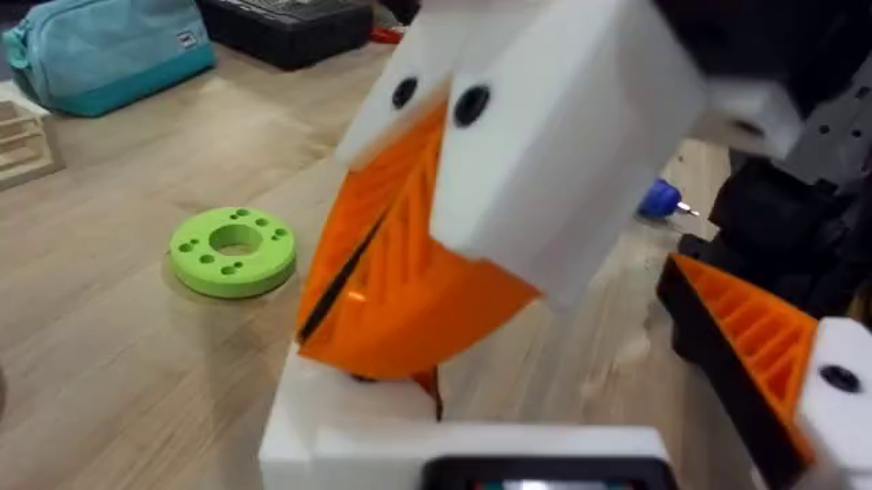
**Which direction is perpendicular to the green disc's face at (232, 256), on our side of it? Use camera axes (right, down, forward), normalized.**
(0.22, -0.76, -0.61)

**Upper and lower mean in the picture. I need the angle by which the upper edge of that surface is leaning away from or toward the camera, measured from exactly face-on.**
away from the camera by 48°

